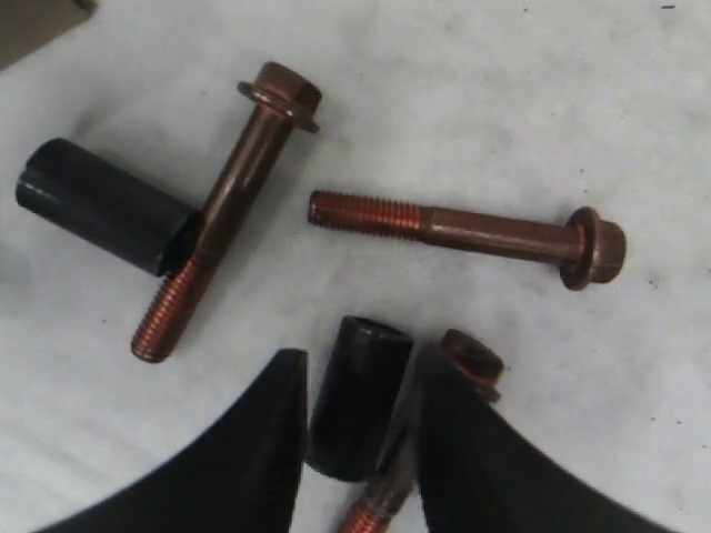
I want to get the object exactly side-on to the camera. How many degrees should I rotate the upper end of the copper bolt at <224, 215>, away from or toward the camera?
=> turn it away from the camera by 8°
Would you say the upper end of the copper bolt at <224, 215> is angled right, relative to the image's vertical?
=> yes
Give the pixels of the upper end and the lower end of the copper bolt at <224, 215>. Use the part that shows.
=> <296, 73> and <148, 362>
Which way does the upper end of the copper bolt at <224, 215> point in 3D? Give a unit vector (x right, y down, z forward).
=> [0.47, -0.88, -0.10]
